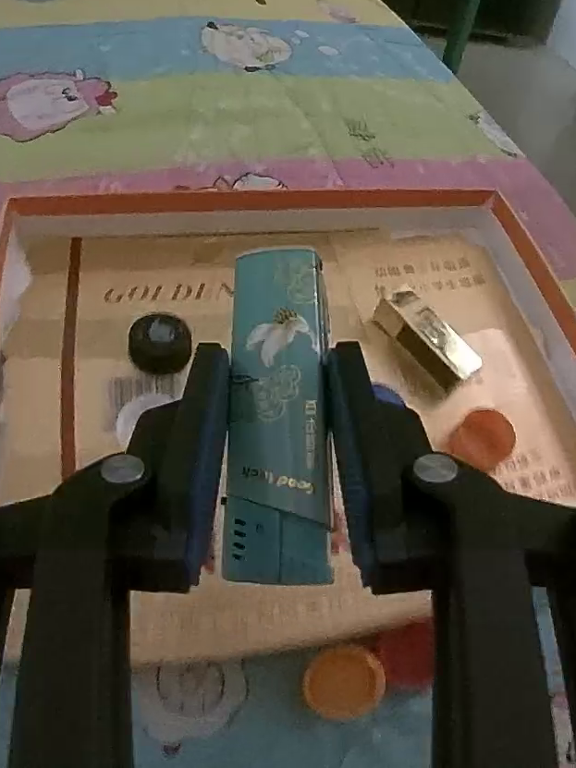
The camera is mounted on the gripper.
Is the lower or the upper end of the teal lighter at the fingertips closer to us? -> lower
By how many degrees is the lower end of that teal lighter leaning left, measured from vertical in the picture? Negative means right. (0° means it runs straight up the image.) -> 0
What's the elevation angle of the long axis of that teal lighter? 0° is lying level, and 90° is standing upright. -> 13 degrees
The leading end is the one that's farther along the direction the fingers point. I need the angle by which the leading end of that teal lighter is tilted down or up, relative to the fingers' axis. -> up by 39 degrees
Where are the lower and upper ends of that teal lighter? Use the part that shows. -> (x=276, y=584) and (x=274, y=248)
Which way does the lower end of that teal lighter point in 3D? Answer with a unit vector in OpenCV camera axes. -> x=0.01, y=0.95, z=-0.31
